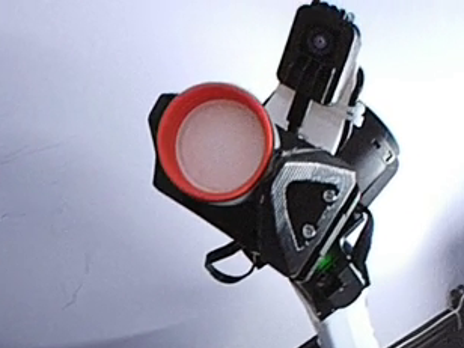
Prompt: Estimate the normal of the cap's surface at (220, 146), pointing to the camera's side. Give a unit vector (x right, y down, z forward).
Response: x=-0.32, y=-0.13, z=-0.94

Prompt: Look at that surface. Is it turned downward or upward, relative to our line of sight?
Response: Up

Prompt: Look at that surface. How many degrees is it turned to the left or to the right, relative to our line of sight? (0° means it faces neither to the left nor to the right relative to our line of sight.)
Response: 20 degrees left

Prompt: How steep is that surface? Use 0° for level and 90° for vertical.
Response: 63 degrees

